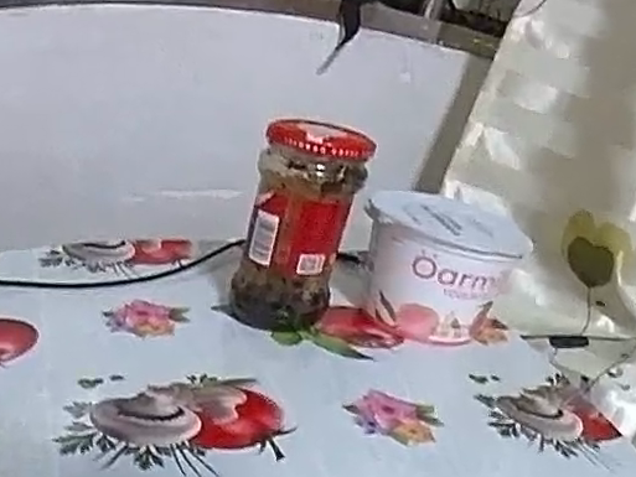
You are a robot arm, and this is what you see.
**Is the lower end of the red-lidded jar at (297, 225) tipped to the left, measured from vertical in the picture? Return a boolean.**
True

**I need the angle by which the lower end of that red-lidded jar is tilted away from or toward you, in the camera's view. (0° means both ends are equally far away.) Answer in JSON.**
{"direction": "away", "degrees": 18}

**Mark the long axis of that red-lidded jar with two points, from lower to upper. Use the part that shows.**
(274, 329) and (324, 123)

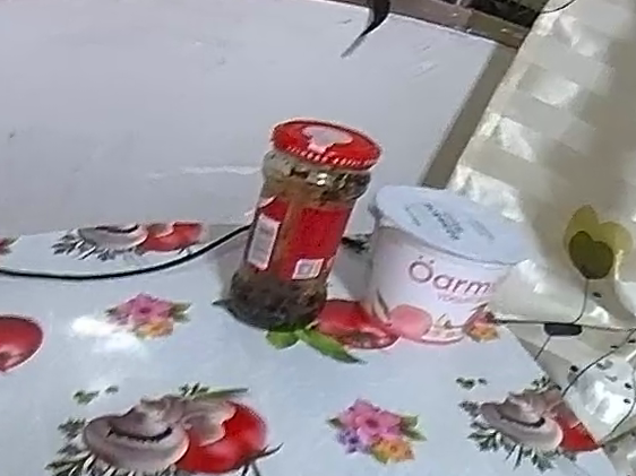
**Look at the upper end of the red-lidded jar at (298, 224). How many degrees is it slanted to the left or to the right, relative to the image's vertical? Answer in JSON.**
{"direction": "right", "degrees": 18}

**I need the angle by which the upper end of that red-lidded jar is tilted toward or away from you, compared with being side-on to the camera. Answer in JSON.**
{"direction": "toward", "degrees": 24}

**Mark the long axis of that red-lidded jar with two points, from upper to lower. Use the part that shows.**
(335, 123) and (267, 328)

